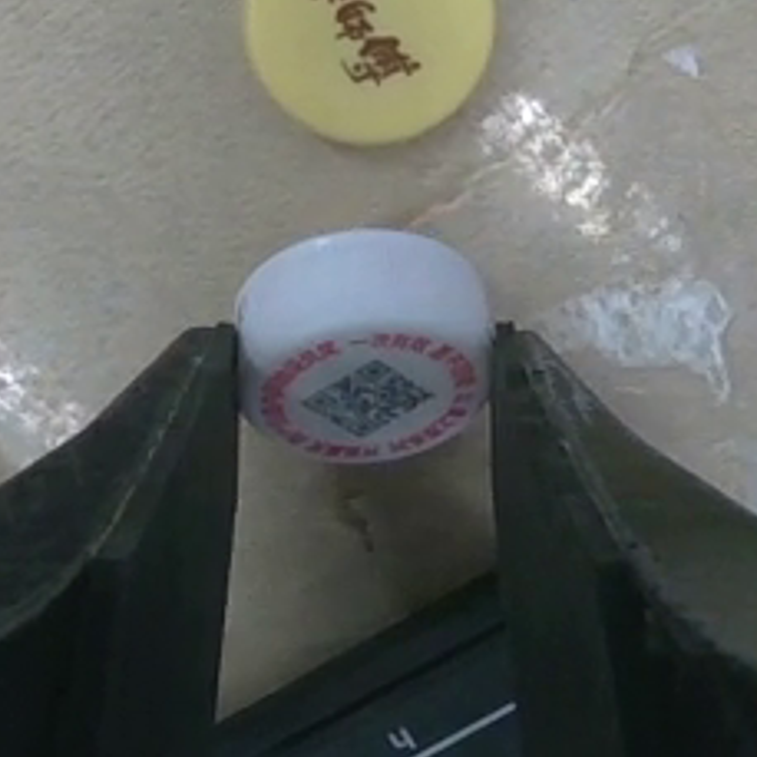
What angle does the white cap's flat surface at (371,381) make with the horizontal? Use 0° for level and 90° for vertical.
36 deg.
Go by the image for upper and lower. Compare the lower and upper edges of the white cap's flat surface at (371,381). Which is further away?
Lower.
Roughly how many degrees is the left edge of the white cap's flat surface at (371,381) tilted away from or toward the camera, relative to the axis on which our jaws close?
Toward by 7 deg.
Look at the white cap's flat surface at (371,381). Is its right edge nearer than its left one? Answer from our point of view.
No.
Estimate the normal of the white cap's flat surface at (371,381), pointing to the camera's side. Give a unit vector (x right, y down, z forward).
[0.12, 0.81, -0.58]
